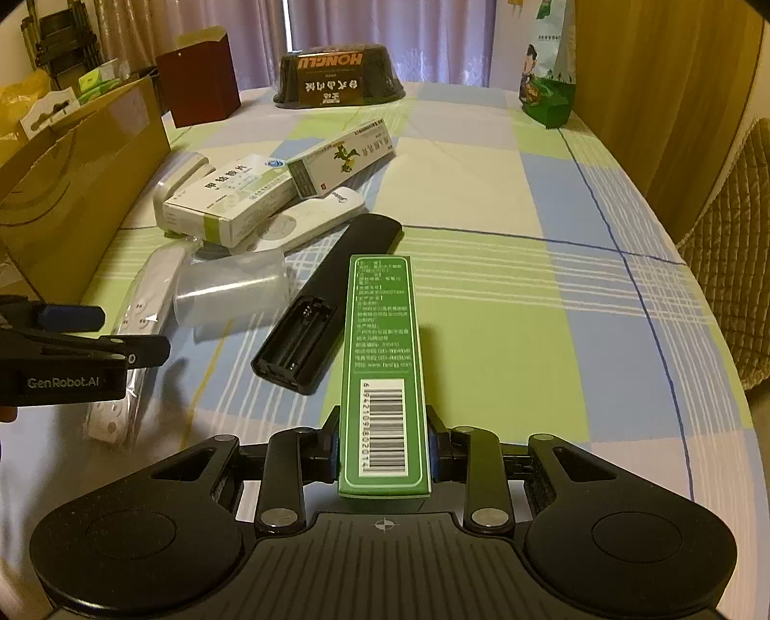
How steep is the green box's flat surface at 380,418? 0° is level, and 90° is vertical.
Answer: 4°
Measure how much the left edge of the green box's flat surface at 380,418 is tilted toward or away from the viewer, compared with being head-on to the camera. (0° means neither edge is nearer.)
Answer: away by 1°
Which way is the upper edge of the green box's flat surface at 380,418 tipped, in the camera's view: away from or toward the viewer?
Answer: away
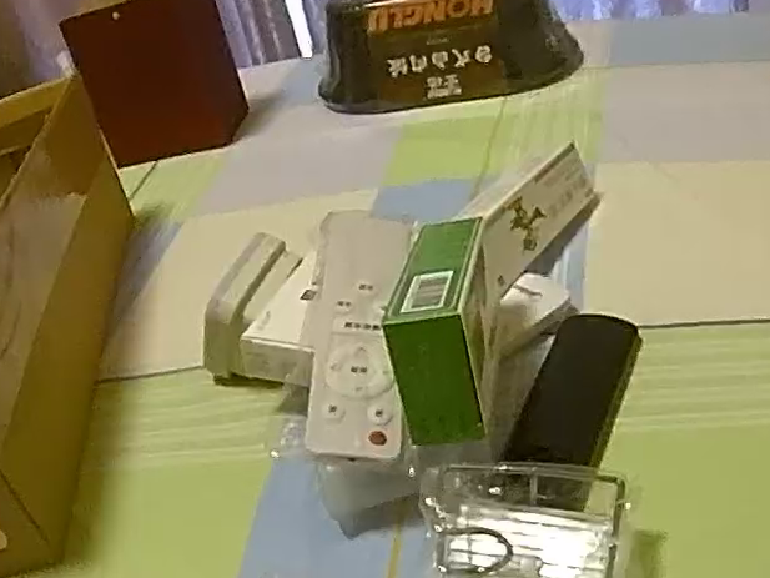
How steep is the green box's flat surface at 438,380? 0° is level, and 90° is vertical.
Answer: 76°
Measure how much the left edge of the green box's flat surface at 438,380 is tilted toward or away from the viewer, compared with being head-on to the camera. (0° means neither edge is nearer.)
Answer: away by 7°
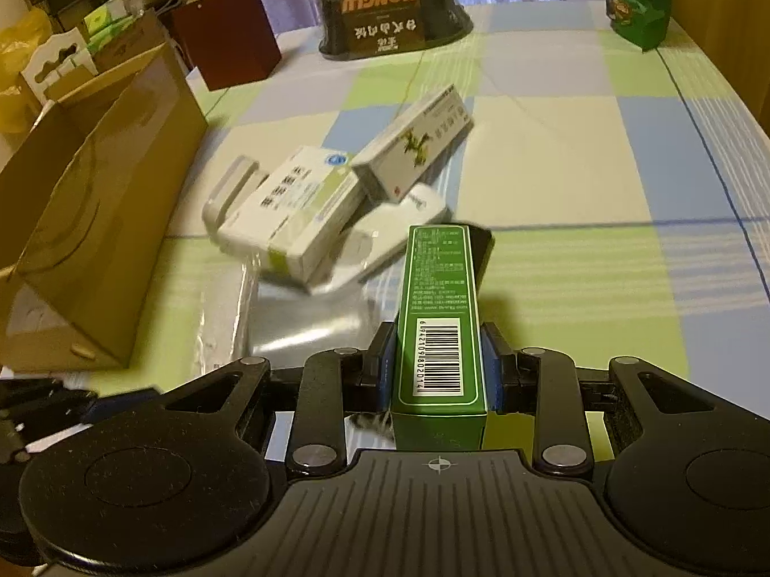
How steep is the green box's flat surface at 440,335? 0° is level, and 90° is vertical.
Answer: 16°
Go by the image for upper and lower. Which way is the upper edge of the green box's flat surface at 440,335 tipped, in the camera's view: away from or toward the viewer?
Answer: away
